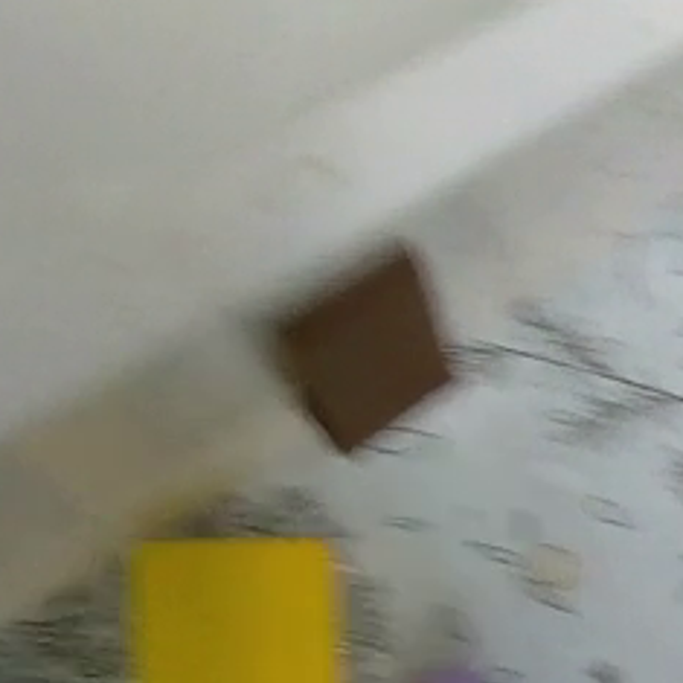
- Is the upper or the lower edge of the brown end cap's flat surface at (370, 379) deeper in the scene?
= Lower.
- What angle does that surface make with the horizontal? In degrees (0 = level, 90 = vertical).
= 71 degrees.
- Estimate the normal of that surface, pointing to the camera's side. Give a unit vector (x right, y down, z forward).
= x=0.47, y=0.68, z=-0.56
